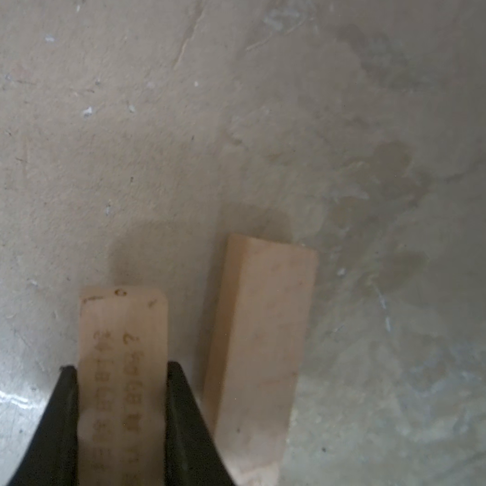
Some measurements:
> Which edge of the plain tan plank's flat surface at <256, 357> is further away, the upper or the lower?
the lower edge
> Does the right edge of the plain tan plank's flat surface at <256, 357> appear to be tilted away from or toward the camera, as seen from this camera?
away from the camera
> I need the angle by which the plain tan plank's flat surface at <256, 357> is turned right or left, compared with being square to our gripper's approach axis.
right by 1 degree
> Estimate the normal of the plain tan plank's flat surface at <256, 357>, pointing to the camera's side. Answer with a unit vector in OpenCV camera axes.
[0.40, 0.12, -0.91]
